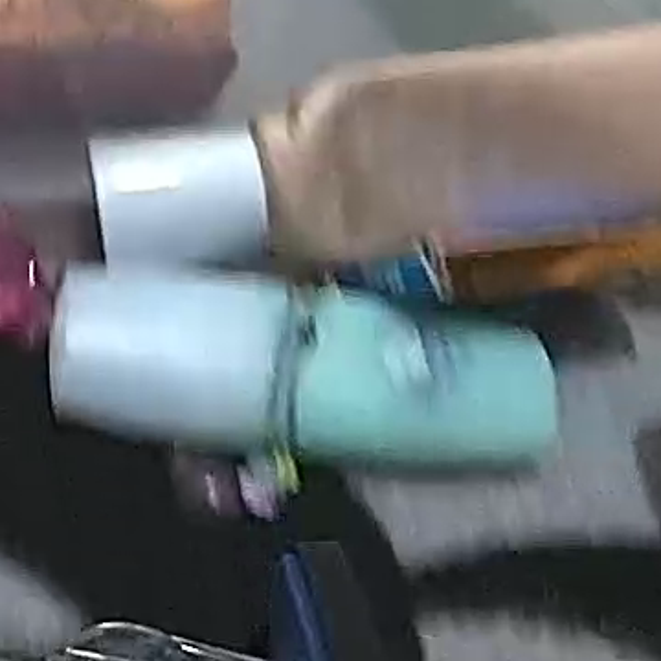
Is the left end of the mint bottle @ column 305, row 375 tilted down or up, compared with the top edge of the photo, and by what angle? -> 7 degrees up
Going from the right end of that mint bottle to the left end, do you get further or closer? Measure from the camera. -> closer
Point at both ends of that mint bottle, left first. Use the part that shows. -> column 50, row 342 and column 561, row 405
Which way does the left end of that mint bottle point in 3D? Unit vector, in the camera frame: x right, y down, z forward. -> [-0.94, -0.13, -0.32]
